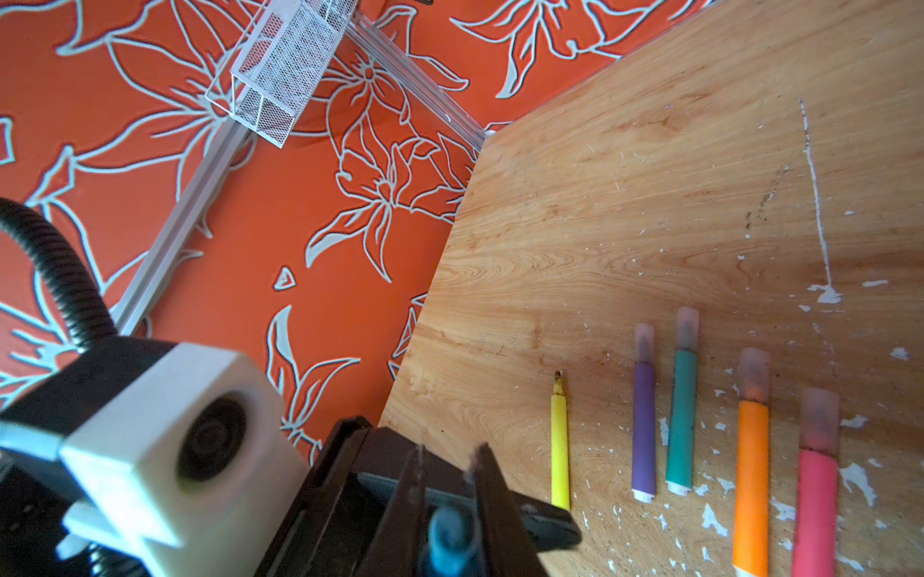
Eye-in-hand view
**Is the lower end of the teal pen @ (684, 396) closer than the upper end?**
Yep.

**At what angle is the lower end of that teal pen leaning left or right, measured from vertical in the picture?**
Left by 3°.

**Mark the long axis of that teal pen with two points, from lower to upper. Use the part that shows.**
(678, 494) and (689, 307)

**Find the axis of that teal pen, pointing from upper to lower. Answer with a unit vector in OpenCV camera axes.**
x=-0.29, y=0.91, z=-0.31

